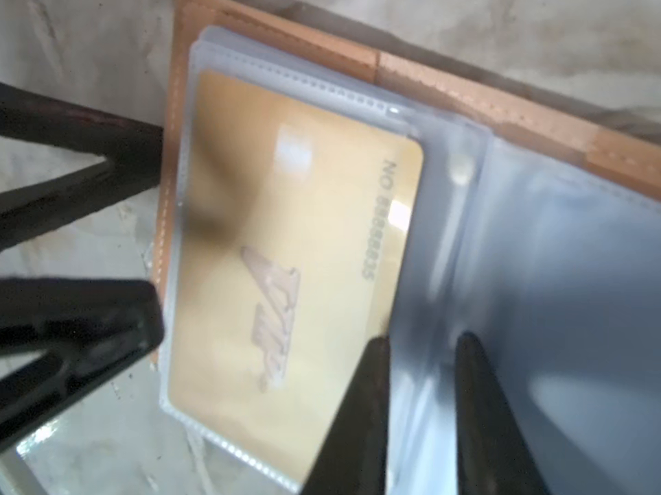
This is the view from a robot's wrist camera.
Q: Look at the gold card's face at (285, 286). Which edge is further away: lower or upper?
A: The lower edge.
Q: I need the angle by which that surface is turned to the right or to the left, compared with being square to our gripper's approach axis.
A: 22° to the left.
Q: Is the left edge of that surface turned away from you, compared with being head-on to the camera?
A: Yes.
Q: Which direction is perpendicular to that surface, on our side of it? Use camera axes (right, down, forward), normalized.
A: x=-0.53, y=0.39, z=-0.75
